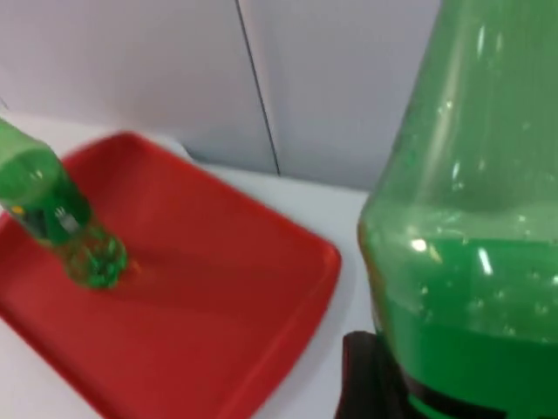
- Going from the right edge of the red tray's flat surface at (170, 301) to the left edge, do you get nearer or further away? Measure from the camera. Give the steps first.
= Normal (right, down, forward): [-0.18, -0.56, -0.81]
Result: further away
